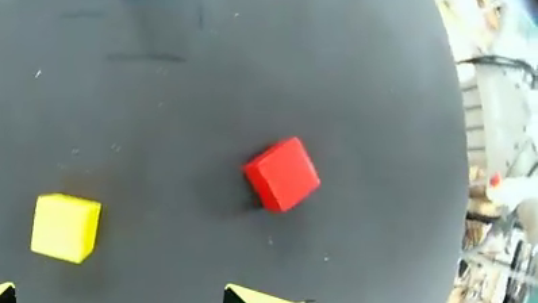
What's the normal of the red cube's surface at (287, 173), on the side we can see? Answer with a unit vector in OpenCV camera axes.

[0.36, -0.11, -0.93]

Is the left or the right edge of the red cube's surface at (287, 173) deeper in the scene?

Right

